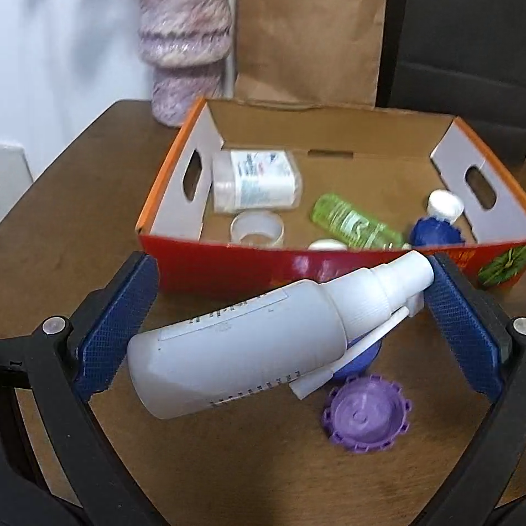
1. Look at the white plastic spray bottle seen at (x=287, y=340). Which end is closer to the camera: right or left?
left
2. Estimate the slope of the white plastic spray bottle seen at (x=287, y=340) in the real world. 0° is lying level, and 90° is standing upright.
4°
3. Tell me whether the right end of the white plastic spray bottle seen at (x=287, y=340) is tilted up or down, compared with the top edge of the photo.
up
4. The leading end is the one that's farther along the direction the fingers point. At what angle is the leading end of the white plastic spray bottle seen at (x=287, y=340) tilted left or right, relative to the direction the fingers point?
66° right
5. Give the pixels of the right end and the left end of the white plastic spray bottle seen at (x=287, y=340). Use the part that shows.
(x=432, y=268) and (x=134, y=388)
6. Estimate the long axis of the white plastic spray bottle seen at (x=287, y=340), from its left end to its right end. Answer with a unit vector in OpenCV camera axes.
(0.92, -0.32, 0.21)
